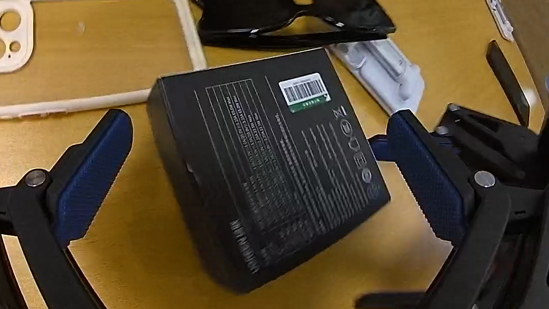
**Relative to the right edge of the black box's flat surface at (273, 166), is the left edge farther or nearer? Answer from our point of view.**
nearer

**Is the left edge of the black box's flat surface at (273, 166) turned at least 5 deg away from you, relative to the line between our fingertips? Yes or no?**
no

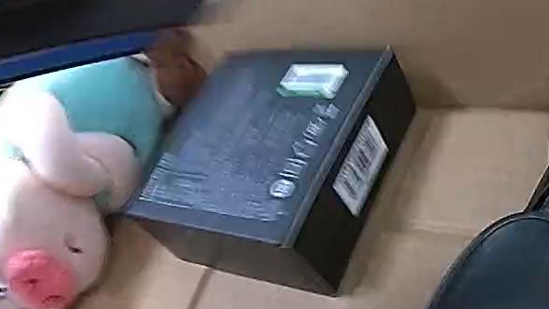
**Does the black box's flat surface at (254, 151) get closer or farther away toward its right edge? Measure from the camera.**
closer

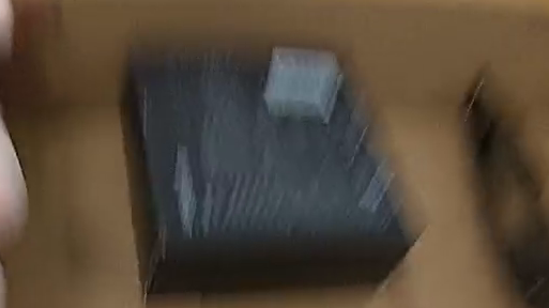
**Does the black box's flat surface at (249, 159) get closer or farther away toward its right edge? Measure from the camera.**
farther away

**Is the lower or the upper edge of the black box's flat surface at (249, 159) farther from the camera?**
upper

